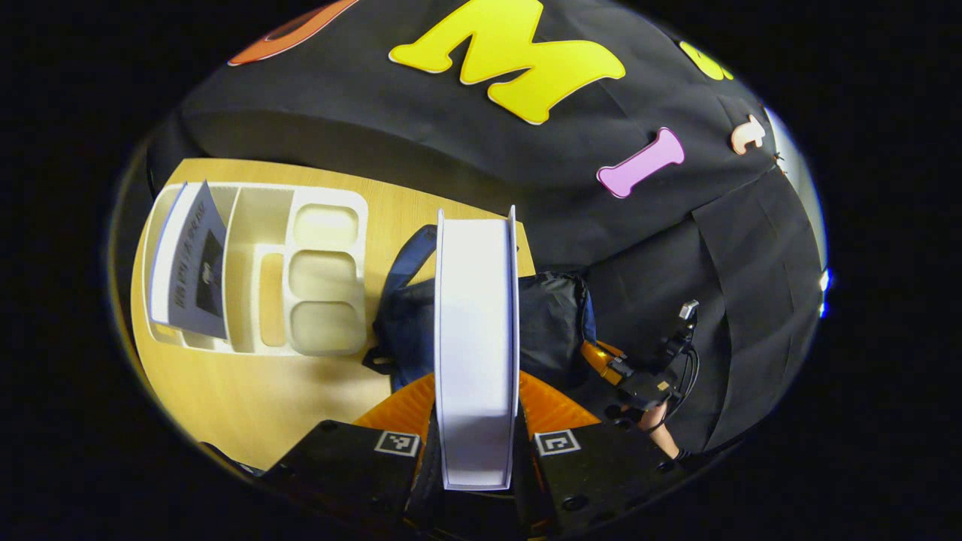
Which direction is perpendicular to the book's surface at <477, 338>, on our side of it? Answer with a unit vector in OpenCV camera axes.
x=-0.01, y=-0.21, z=-0.98
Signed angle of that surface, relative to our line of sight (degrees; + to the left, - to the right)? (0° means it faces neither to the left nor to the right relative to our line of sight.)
1
